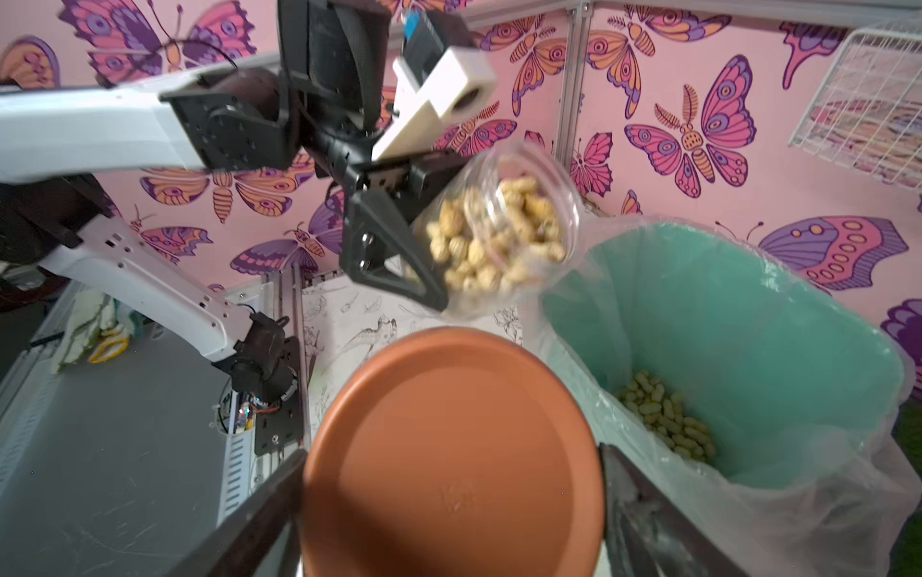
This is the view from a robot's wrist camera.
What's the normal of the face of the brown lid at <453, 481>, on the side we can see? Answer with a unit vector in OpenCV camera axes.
[0.07, -0.16, -0.98]

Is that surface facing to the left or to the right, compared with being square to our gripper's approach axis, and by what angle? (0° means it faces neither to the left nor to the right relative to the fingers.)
Right by 3 degrees.

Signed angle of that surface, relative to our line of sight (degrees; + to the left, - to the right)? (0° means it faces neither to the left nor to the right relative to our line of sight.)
-3

